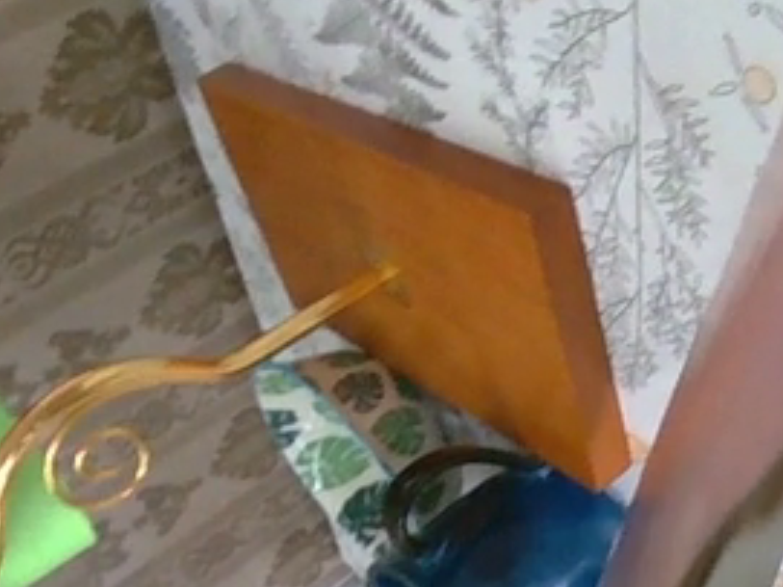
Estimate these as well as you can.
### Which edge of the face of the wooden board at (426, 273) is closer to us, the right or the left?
Right

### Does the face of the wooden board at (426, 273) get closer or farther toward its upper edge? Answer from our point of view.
Closer

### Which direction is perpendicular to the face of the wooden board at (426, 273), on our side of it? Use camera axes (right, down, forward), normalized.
x=-0.77, y=0.52, z=-0.37

